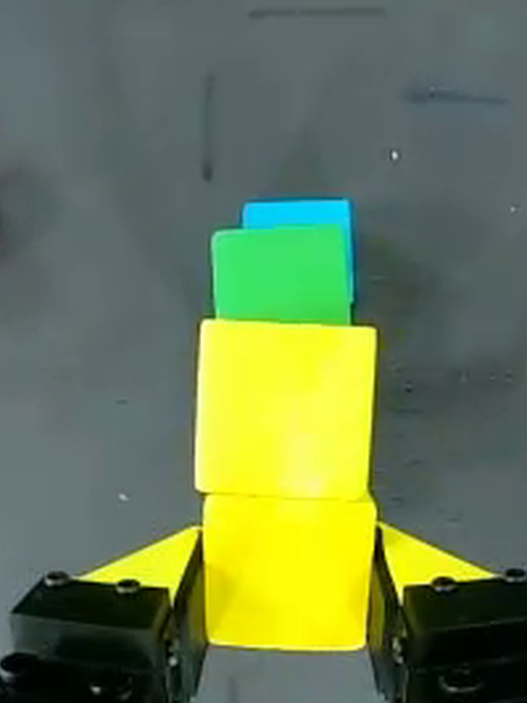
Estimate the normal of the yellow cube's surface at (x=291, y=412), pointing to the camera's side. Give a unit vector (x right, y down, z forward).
x=-0.06, y=0.02, z=-1.00
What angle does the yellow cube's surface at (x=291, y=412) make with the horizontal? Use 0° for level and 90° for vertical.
2°
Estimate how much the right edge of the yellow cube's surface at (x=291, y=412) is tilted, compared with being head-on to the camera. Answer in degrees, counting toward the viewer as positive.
1
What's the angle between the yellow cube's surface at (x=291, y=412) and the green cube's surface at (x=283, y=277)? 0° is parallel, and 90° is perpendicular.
3°
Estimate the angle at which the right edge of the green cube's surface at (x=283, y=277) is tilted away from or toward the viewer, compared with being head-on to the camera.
5° toward
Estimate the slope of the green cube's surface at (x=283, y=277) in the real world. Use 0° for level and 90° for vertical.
1°
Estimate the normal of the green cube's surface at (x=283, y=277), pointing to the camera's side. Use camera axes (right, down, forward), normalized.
x=-0.11, y=0.03, z=-0.99
